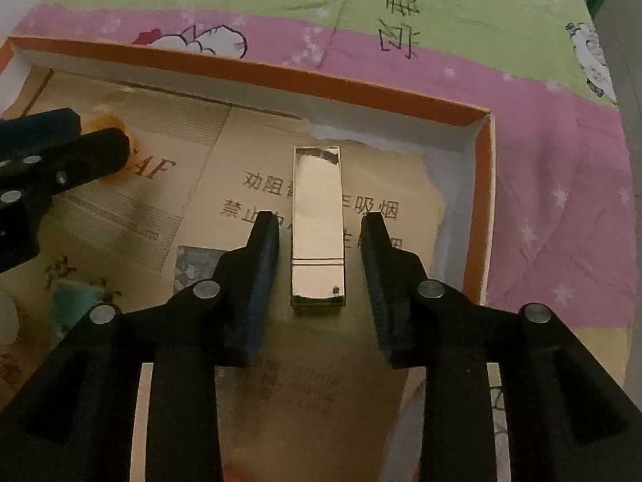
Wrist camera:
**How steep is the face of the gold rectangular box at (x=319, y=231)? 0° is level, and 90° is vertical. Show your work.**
Normal (right, down, forward): [-0.01, -0.23, -0.97]
Up: [-0.03, -0.22, -0.98]
Result: 1°

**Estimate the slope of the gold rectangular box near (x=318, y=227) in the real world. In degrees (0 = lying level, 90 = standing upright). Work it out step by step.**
Ends: upper (x=318, y=146); lower (x=318, y=308)
Axis, lower to upper (right, down, forward): [-0.01, -0.97, 0.23]
Up: [-0.03, -0.22, -0.98]
Result: 0°

